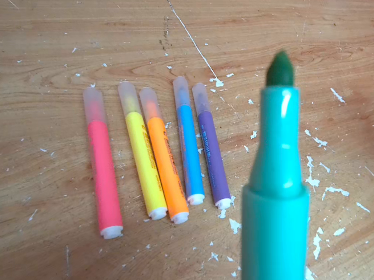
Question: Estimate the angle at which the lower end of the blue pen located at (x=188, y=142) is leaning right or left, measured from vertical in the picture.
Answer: right by 8 degrees

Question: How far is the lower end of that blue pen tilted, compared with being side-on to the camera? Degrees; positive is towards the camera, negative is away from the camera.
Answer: 32

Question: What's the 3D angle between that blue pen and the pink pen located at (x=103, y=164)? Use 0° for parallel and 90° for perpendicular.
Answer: 7 degrees

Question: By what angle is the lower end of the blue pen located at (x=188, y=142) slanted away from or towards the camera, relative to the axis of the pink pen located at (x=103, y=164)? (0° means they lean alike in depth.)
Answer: towards by 1 degree

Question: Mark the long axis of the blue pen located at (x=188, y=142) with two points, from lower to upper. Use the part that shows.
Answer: (x=196, y=204) and (x=179, y=76)

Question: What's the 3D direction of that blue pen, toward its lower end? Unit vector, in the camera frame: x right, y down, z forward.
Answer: x=0.11, y=0.86, z=-0.50

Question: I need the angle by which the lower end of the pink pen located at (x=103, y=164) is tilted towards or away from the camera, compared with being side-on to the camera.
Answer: towards by 29 degrees

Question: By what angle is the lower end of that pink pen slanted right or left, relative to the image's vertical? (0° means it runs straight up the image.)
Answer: right by 8 degrees

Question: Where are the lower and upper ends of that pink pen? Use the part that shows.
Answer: (x=114, y=237) and (x=92, y=87)

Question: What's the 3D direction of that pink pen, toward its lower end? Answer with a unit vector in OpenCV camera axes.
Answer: x=0.23, y=0.84, z=-0.49

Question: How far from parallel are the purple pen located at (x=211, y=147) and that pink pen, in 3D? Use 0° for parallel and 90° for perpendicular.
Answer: 5 degrees

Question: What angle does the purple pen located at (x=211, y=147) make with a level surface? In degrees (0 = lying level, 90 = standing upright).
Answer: 0 degrees

